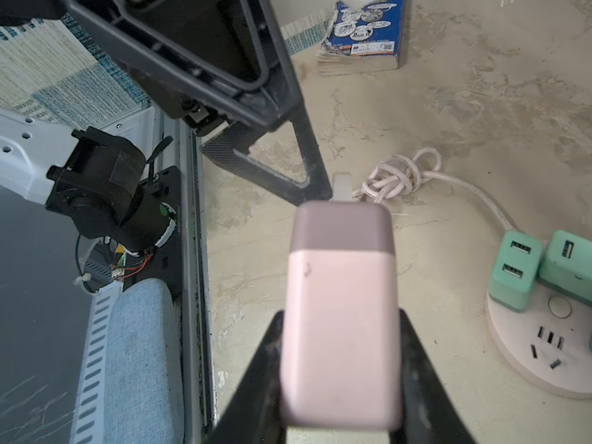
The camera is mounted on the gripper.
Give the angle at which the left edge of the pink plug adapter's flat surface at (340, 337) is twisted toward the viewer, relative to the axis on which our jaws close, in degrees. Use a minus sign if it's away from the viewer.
-3
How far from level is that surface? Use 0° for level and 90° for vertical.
19°.
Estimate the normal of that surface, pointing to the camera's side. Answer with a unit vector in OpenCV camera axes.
x=-0.15, y=-0.25, z=-0.95
